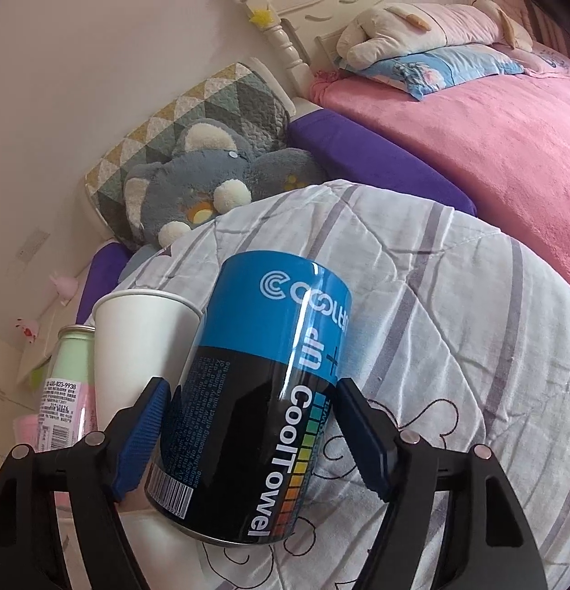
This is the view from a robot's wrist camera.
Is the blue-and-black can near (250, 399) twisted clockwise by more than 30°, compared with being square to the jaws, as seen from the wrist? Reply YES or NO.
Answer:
NO
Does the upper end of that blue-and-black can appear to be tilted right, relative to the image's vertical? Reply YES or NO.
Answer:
YES
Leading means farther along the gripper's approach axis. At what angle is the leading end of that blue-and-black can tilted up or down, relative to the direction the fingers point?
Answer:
up by 55°
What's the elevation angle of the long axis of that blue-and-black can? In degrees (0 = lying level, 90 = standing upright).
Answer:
4°
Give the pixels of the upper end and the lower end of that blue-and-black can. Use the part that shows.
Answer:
(285, 253) and (212, 542)
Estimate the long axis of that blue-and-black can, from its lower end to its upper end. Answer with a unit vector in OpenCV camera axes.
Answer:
[0.19, -0.89, 0.41]
